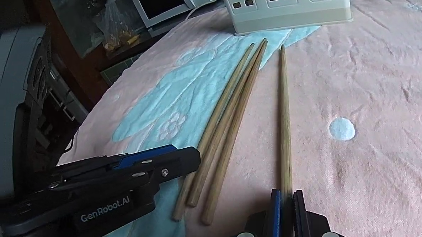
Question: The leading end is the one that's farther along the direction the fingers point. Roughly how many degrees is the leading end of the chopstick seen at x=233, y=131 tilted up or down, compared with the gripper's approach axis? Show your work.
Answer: Ends: upper x=267, y=39; lower x=206, y=224
Axis, lower to upper (right, down, forward): [0.32, -0.73, 0.60]
Fingers: [0.32, -0.15, 0.94]
Result: 38 degrees up

